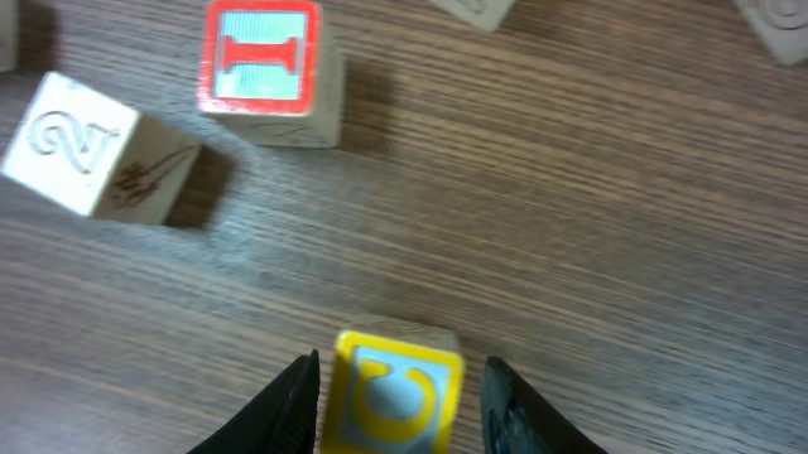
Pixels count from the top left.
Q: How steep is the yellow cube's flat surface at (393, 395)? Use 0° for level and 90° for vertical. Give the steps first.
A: Normal (right, down, forward): x=-0.05, y=-0.06, z=-1.00
Up: x=-0.06, y=-0.07, z=-1.00
Result: 1°
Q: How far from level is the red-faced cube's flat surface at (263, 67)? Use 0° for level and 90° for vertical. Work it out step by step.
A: Normal (right, down, forward): x=-0.06, y=-0.05, z=-1.00
Up: x=-0.06, y=-0.07, z=-1.00
Result: 1°
